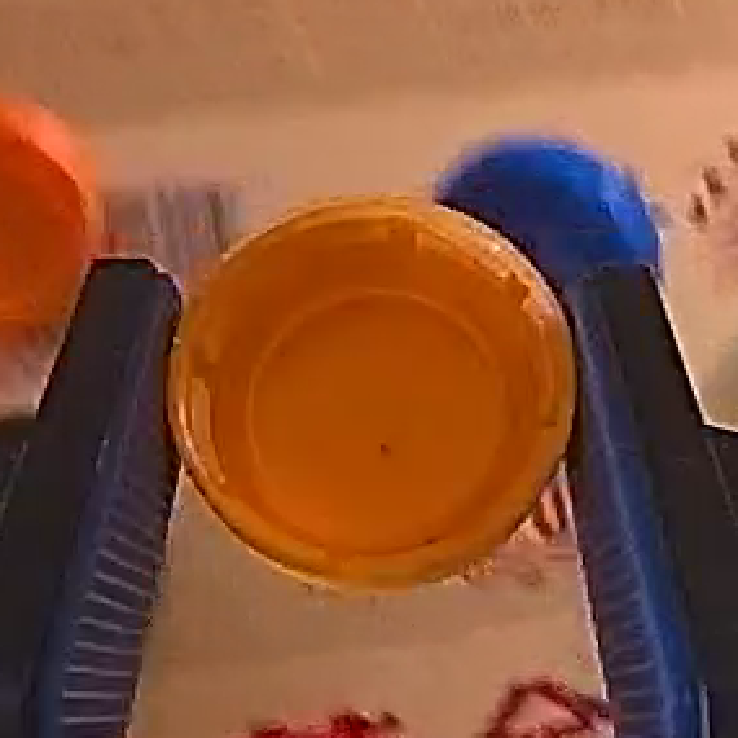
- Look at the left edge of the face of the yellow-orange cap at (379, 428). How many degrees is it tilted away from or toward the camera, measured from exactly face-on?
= 1 deg toward the camera.
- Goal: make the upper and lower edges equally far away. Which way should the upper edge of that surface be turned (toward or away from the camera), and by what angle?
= Turn it 2 deg toward the camera.
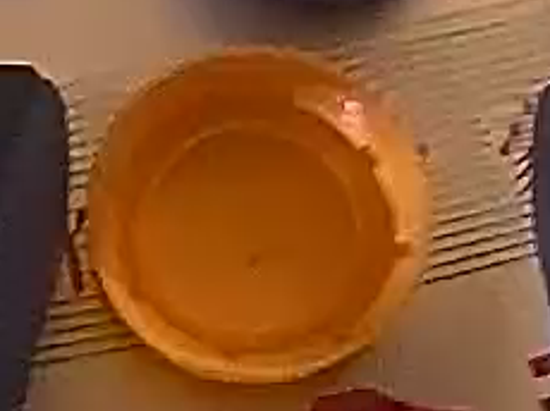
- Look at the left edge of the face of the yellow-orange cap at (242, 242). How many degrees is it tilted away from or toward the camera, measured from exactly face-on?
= 8 deg toward the camera.
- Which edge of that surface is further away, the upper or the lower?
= The upper edge.
